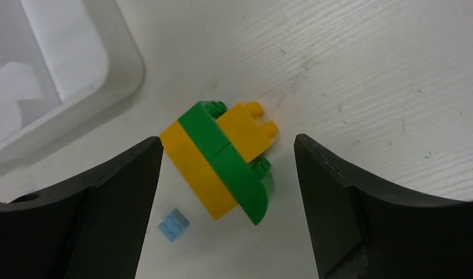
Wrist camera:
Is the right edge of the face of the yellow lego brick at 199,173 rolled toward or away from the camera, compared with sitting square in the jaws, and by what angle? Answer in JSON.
{"direction": "toward", "degrees": 14}
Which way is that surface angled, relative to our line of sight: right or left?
Left
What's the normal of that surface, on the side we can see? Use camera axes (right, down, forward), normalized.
x=-0.25, y=0.13, z=-0.96
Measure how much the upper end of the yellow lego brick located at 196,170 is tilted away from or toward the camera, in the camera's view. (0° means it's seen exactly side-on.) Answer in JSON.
{"direction": "away", "degrees": 2}
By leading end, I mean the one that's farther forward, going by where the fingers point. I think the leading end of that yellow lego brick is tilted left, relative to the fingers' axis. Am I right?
Yes
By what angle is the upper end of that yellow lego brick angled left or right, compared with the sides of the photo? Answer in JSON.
{"direction": "left", "degrees": 34}
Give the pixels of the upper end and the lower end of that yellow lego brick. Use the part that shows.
167,127 and 226,214
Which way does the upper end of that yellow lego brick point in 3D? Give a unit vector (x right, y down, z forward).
x=-0.59, y=-0.81, z=0.04
